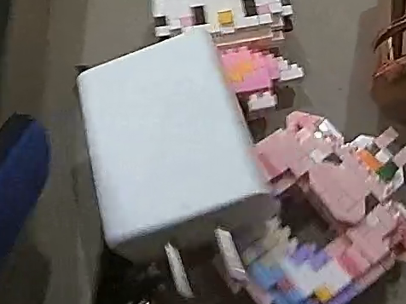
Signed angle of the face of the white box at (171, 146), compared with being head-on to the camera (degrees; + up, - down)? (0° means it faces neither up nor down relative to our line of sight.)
20
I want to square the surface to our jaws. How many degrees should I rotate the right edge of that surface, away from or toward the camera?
turn it away from the camera by 10°
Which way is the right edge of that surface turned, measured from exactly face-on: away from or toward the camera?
toward
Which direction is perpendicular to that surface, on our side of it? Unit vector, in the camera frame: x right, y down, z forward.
(-0.23, -0.31, -0.92)
